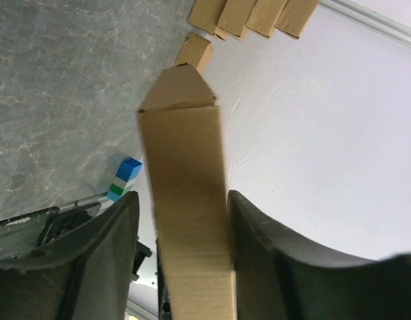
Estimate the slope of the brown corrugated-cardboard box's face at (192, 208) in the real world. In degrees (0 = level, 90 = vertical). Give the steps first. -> Normal (right, down, forward): [0.02, 0.38, -0.92]
Up: [0.88, 0.47, -0.04]
Result: 77 degrees
